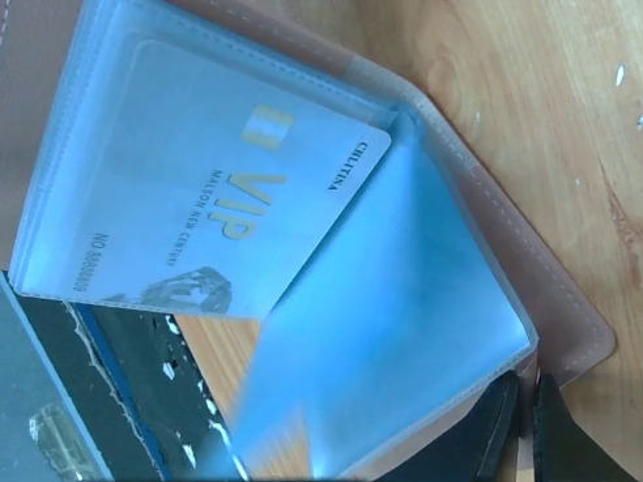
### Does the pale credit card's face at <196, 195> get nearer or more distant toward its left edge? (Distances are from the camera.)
Nearer

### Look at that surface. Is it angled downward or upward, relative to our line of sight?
Downward

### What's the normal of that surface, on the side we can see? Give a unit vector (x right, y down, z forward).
(0.26, 0.77, -0.58)

